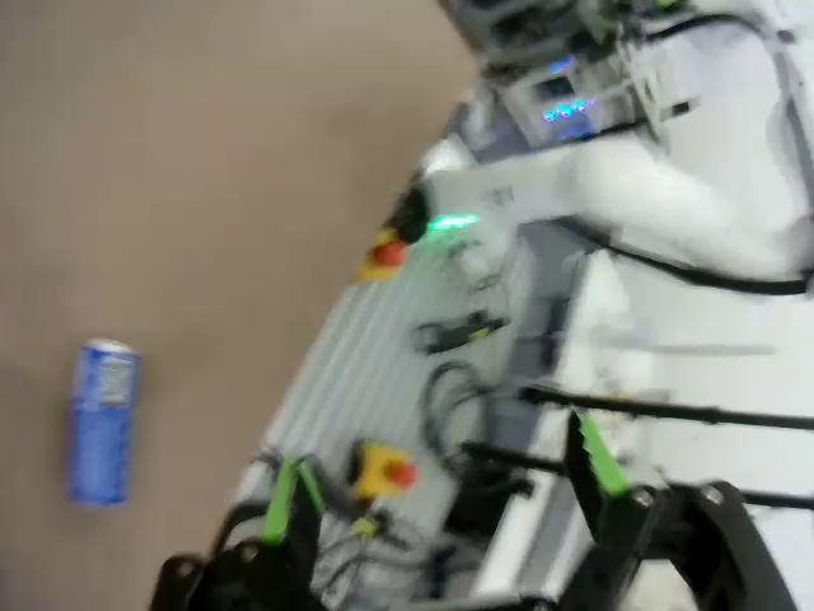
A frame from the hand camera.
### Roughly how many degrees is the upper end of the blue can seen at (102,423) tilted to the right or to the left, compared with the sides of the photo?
Right by 4 degrees.

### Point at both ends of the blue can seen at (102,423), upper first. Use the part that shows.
(111,340) and (99,506)

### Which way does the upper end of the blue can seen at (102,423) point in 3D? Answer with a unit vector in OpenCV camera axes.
x=0.12, y=-0.98, z=0.16

